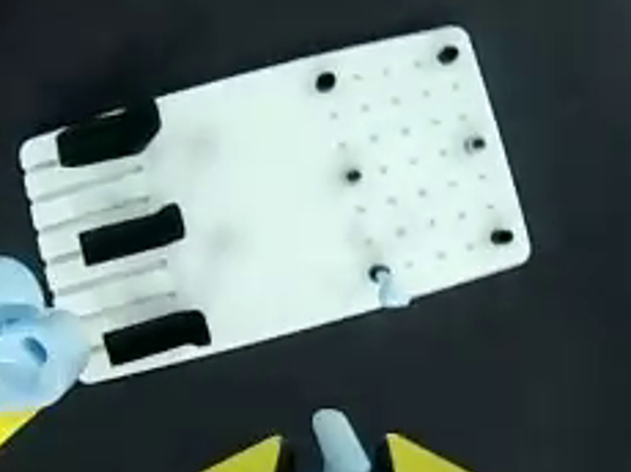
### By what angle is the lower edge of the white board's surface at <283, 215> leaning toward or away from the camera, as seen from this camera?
3 degrees toward

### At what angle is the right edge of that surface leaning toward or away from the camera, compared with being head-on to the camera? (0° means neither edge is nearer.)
0 degrees

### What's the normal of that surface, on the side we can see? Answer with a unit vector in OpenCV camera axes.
(0.05, -0.01, -1.00)

